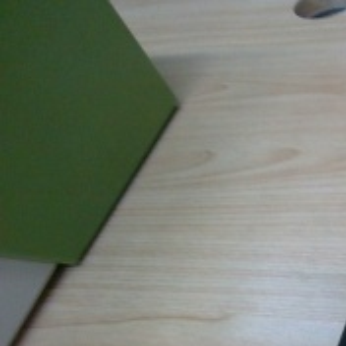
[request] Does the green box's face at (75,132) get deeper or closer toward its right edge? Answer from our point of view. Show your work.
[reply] Normal (right, down, forward): (0.78, -0.07, -0.62)
Result: deeper
